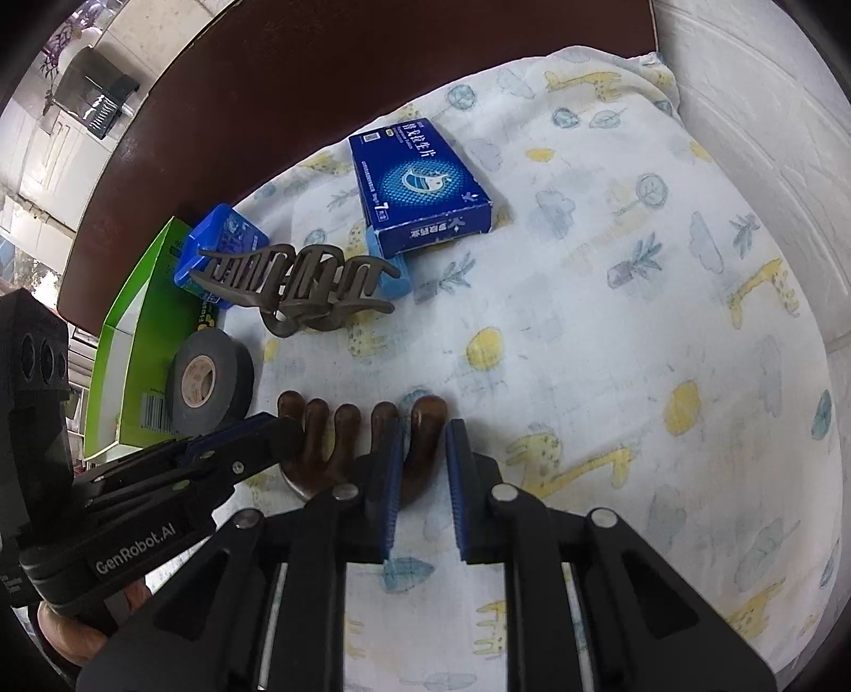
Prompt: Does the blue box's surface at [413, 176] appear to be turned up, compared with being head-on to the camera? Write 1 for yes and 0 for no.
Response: 1

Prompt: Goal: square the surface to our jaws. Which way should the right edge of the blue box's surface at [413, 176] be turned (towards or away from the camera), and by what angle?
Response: turn it away from the camera by 6°

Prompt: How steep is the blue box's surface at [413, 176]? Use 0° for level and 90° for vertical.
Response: 18°

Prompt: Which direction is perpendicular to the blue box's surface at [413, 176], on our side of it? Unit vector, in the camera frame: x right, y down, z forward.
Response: (-0.11, -0.43, -0.90)

